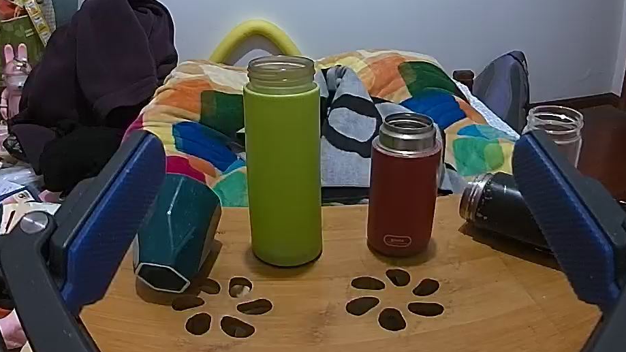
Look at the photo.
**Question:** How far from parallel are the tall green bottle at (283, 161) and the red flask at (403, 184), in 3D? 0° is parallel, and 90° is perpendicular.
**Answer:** 3 deg

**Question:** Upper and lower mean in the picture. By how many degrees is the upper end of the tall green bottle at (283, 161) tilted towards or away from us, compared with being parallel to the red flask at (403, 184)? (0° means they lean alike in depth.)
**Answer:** 3 deg towards

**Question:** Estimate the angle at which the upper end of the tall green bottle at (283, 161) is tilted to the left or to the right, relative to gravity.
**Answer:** 1 deg right

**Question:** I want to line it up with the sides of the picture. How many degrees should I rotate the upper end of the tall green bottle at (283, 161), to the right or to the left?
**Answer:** Turn it 1 deg right

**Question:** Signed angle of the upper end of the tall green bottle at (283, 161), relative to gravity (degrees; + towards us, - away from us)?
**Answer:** -1

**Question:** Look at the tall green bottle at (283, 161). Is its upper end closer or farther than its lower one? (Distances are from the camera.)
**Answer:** Closer

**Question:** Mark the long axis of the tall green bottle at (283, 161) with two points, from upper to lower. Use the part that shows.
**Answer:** (282, 56) and (286, 265)

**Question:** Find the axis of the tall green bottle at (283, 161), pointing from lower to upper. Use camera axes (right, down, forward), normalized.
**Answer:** x=0.01, y=-0.90, z=-0.44

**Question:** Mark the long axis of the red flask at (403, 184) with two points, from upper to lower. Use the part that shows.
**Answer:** (408, 112) and (396, 256)

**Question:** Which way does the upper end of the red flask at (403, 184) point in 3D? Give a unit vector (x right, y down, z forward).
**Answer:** x=0.02, y=-0.92, z=-0.39

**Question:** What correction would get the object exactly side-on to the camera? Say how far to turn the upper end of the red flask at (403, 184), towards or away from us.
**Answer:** Turn it 25 deg away from us

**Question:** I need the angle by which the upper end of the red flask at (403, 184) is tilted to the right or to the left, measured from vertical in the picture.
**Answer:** 5 deg right

